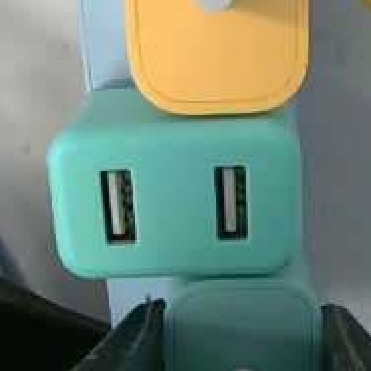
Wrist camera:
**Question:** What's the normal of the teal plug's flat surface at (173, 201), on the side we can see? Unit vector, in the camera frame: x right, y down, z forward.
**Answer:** x=-0.07, y=0.26, z=-0.96

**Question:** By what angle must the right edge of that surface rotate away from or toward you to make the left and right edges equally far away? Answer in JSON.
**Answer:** {"turn": "away", "degrees": 5}

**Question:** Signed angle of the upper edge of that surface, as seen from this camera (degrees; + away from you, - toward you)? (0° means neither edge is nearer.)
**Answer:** -16

